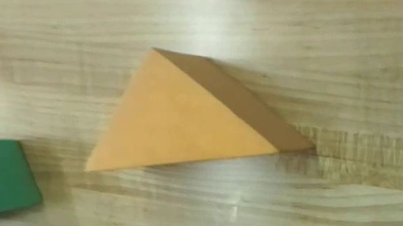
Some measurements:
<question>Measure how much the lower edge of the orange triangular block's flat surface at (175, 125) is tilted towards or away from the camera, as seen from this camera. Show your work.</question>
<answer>Normal (right, down, forward): x=-0.58, y=0.01, z=-0.81
Result: away by 2 degrees</answer>
